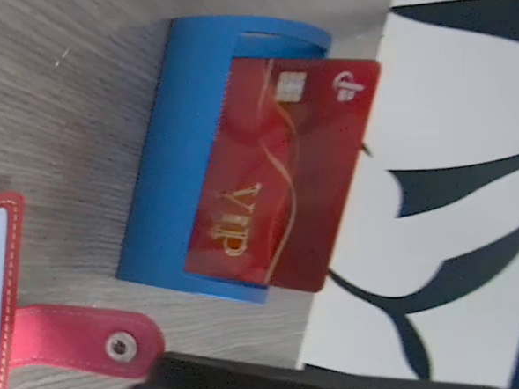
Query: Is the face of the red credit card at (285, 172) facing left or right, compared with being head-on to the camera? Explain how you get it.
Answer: Normal (right, down, forward): x=0.33, y=-0.08, z=-0.94
Result: right
